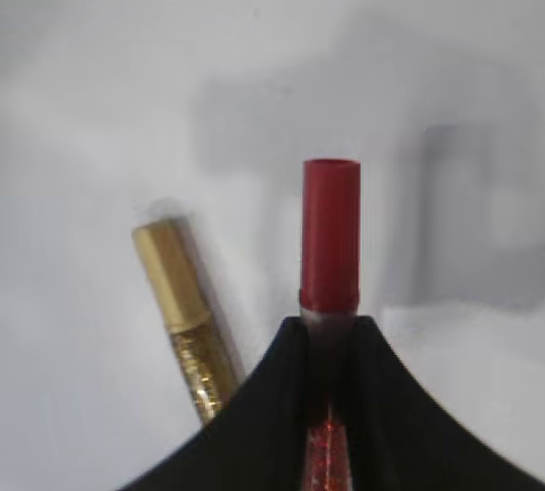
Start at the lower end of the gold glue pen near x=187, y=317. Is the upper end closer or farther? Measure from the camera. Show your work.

Ends: upper x=151, y=223; lower x=225, y=414
Axis, lower to upper (right, down, forward): [-0.33, -0.93, -0.15]
Result: closer

